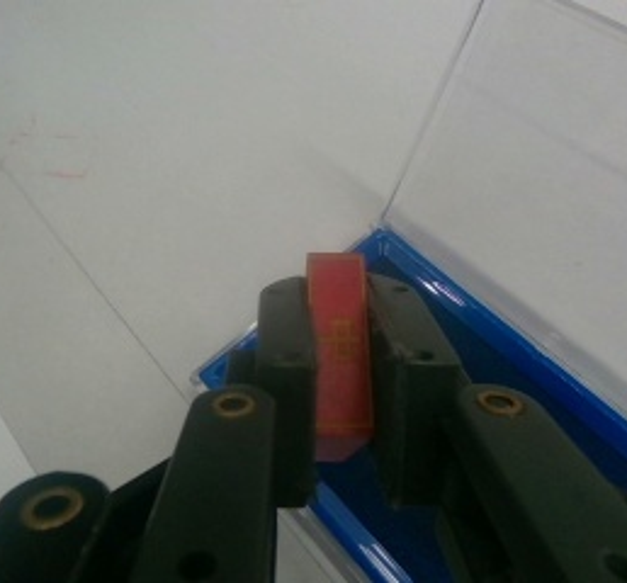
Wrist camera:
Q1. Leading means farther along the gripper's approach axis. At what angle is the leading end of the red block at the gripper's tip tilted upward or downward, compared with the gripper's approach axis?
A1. 43 degrees upward.

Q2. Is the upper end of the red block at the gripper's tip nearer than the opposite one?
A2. No.

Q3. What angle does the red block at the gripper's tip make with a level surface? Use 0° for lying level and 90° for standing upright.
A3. 1 degree.

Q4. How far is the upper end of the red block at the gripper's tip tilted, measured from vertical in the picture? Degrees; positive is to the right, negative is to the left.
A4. -4

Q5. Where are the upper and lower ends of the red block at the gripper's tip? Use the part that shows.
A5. [335, 252] and [348, 460]

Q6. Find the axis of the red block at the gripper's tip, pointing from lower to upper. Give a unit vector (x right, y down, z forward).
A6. x=-0.03, y=-0.87, z=0.49

